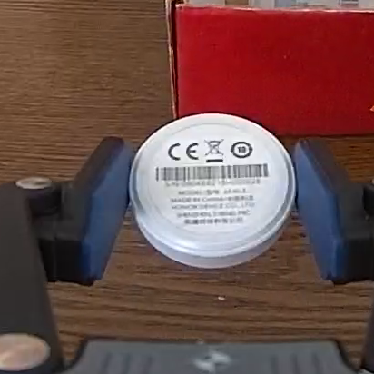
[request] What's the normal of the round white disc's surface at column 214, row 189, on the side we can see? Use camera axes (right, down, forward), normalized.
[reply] (-0.04, -0.50, -0.86)
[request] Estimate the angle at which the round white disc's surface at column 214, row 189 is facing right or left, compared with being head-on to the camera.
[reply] left by 1°
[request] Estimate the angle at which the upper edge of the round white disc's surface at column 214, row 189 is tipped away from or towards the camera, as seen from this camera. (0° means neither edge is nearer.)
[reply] away from the camera by 30°
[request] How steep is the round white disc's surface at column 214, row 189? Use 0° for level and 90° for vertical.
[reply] 14°
